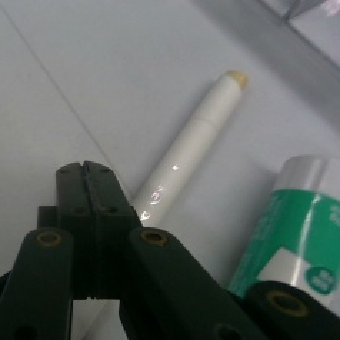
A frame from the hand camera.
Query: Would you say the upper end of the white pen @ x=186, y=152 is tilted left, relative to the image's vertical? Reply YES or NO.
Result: NO
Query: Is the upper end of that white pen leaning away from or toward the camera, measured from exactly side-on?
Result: Away
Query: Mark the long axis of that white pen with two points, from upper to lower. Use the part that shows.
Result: x=239, y=72 and x=139, y=221
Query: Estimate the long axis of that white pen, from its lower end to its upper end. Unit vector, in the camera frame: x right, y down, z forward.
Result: (0.50, -0.79, 0.36)
